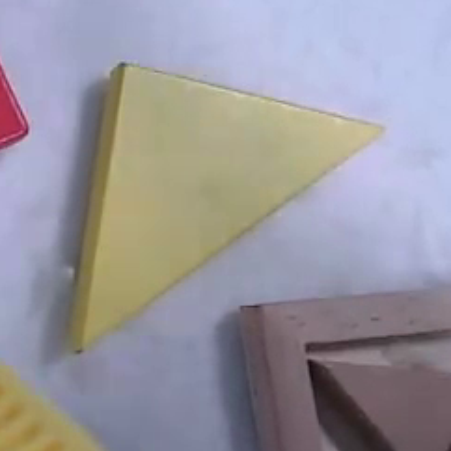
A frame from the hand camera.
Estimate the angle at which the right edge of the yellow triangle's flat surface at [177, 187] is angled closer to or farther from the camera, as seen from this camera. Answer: 26 degrees farther
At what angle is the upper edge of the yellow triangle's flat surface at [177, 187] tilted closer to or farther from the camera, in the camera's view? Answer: 12 degrees farther
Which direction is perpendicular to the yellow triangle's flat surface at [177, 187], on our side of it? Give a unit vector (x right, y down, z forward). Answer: x=0.48, y=-0.14, z=-0.87
